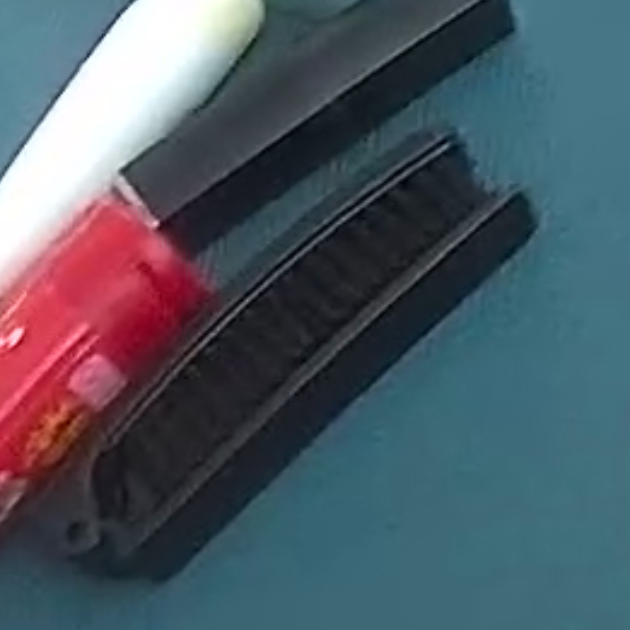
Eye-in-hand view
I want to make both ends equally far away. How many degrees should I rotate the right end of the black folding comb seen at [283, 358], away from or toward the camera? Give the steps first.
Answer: Ends: right [491, 159]; left [79, 562]
Axis, left to right (right, down, forward): (0.71, -0.69, 0.10)
Result: Turn it 4° toward the camera.
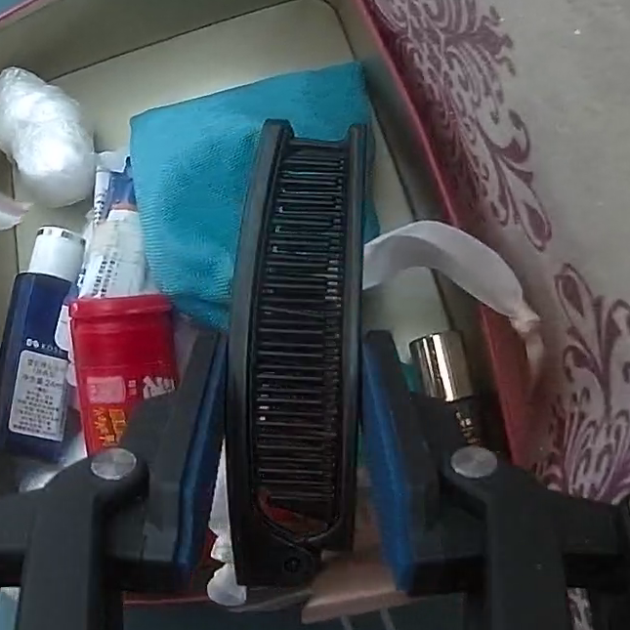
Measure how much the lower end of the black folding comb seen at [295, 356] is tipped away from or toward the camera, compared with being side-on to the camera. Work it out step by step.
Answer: Ends: lower [291, 588]; upper [299, 121]
Axis, upper to lower (right, down, forward): (0.00, 0.97, -0.23)
Result: 11° toward.
